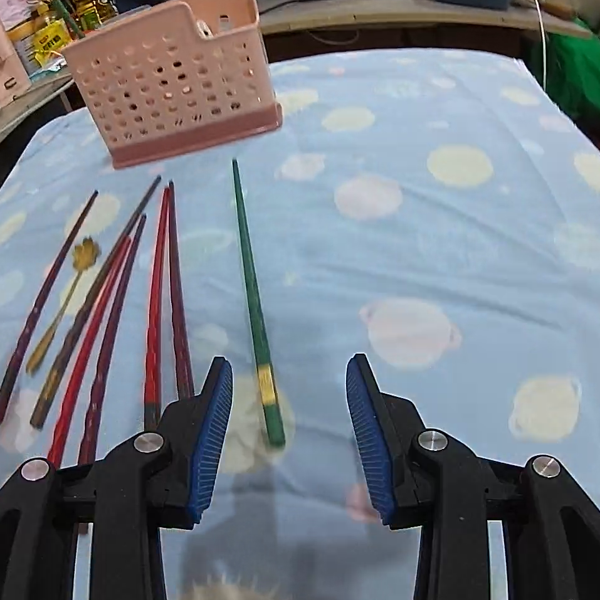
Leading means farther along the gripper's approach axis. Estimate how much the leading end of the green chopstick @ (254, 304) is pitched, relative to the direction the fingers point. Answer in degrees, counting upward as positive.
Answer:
31
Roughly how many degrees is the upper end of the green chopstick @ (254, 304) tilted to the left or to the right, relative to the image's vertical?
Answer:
Left by 9 degrees.
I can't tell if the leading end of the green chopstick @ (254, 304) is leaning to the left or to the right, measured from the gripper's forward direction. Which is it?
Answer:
Left.
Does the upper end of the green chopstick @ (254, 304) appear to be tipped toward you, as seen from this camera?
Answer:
Nope.
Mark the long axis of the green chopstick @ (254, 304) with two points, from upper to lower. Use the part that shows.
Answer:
(234, 159) and (278, 448)
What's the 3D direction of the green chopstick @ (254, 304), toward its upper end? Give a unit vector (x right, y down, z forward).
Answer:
x=-0.19, y=-0.75, z=0.63
